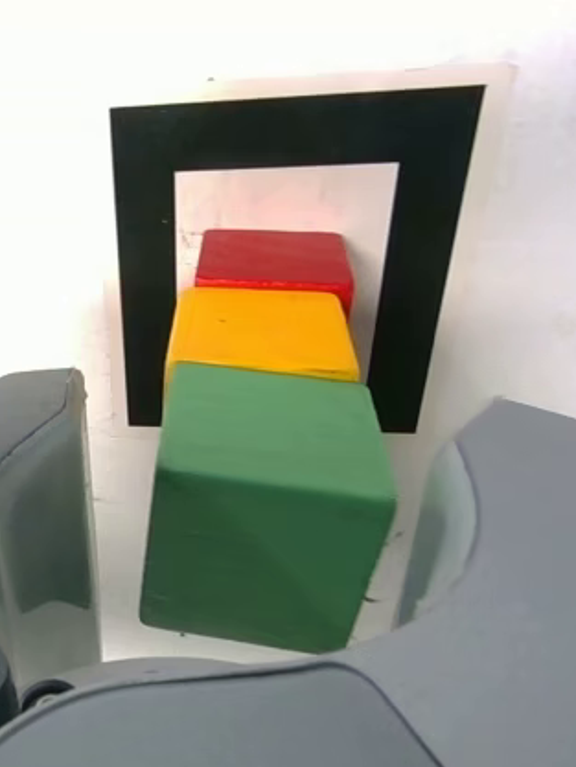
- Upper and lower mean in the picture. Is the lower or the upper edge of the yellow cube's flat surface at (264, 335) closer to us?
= The lower edge.
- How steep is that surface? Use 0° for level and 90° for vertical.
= 90 degrees.
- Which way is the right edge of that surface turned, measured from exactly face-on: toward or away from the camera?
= Away from the camera.
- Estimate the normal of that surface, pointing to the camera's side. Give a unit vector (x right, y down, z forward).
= [0.10, -0.87, -0.49]
